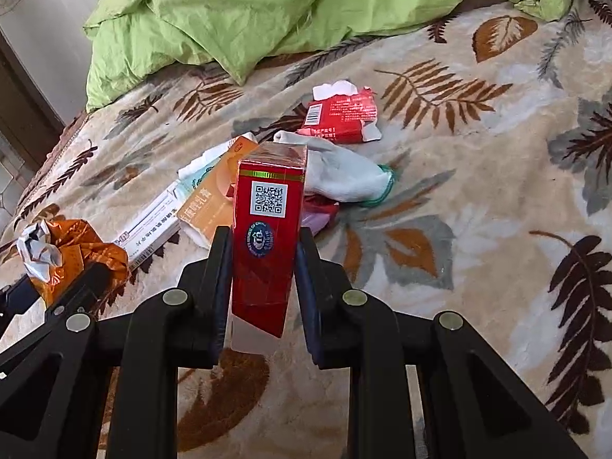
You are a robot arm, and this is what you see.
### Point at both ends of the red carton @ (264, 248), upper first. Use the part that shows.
(271, 142) and (255, 352)

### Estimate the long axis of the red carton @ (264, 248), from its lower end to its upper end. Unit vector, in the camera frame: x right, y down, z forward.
x=0.10, y=-0.93, z=-0.35

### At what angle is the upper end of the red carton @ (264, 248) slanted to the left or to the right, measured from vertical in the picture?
right by 4 degrees

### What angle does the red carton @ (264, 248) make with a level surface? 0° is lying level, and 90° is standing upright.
50 degrees

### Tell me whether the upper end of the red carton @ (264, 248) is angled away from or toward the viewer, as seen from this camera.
toward

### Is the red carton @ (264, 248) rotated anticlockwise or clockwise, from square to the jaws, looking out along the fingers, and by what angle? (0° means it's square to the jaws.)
clockwise by 3 degrees

